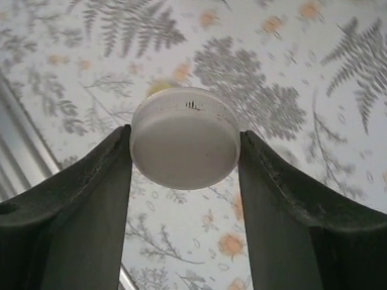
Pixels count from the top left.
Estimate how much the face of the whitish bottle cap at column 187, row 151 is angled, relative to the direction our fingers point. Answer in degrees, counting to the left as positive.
0
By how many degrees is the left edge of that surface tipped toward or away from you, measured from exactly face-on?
1° away
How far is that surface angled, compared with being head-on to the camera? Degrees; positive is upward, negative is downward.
-41
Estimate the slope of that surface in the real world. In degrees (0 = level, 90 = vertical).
43°
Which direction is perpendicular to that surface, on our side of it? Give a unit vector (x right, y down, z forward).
[0.00, 0.64, -0.77]
